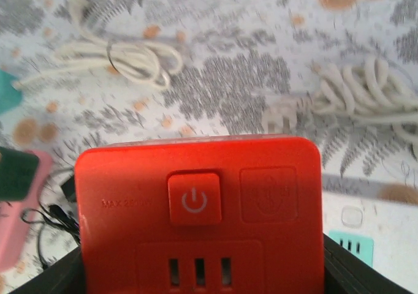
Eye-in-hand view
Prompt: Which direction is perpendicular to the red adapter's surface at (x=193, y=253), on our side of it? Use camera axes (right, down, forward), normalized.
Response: [-0.02, 0.06, -1.00]

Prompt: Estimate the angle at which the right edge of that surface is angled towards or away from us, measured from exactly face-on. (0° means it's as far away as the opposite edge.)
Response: 4 degrees towards

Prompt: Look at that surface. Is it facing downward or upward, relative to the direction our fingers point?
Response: up

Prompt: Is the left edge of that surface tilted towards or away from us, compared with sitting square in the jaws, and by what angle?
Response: 0 degrees

